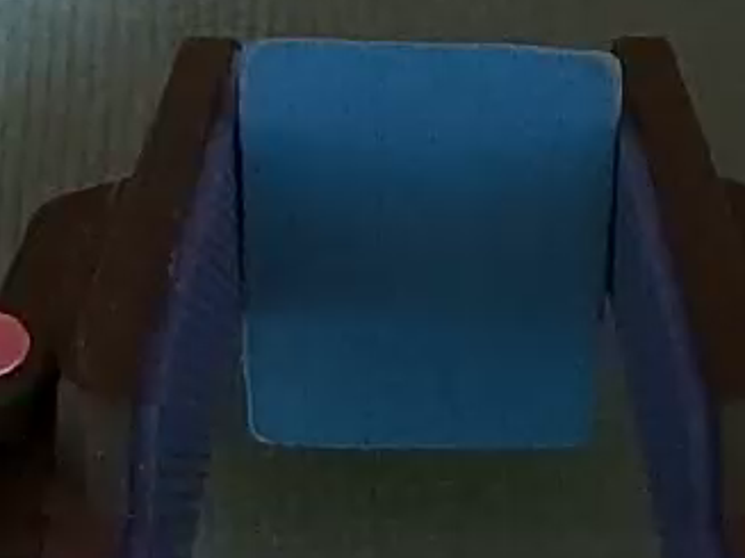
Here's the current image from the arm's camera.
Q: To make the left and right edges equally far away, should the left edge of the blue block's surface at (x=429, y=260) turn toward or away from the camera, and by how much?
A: Turn it toward the camera by 1°.
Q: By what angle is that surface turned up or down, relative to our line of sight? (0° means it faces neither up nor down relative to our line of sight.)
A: Down by 33°.
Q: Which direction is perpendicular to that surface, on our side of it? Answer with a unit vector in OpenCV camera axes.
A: [-0.05, 0.55, -0.83]
